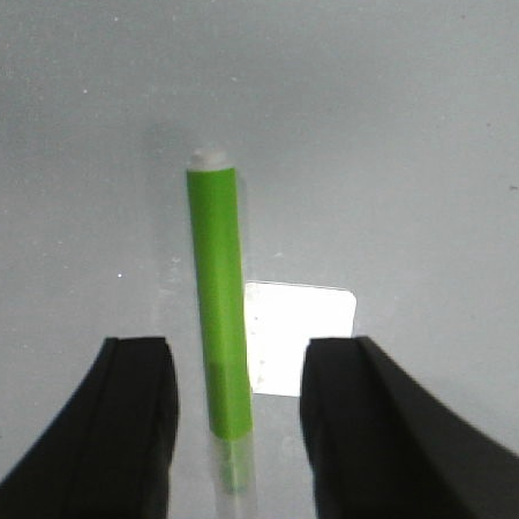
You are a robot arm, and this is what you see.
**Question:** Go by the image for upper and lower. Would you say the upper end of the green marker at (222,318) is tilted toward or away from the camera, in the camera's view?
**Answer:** toward the camera

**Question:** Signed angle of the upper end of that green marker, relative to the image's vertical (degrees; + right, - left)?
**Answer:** -5

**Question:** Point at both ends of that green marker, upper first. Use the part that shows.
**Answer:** (207,149) and (238,507)

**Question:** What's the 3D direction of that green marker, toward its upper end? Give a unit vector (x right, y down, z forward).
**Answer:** x=-0.06, y=-0.93, z=-0.36

